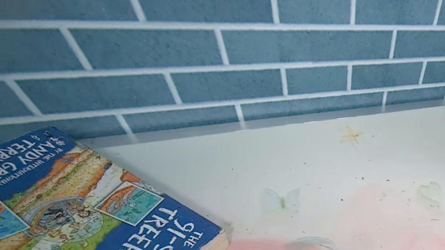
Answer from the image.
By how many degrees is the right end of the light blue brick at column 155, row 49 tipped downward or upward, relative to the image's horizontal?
0 degrees
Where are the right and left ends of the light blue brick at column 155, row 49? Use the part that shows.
column 219, row 48 and column 80, row 49
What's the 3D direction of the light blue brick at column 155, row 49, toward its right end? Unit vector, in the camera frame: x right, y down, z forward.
[0.98, -0.22, 0.01]
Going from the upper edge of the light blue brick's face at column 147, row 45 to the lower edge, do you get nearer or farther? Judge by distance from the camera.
Farther
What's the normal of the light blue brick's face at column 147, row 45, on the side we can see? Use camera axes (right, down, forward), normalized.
[0.15, 0.63, -0.76]
